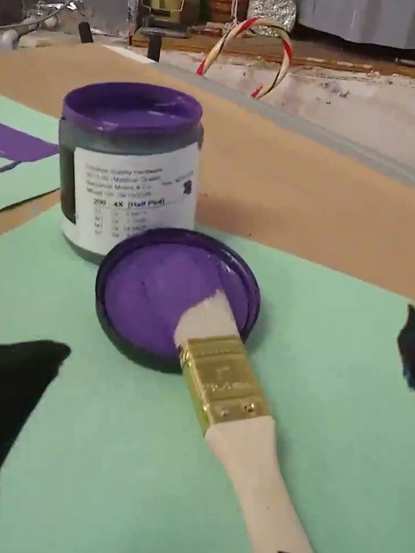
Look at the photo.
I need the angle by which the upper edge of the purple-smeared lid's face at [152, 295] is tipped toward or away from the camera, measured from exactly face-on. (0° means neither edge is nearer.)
39 deg away from the camera.
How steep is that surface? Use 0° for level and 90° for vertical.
13 deg.
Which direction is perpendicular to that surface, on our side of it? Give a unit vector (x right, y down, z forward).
(0.06, -0.65, -0.76)
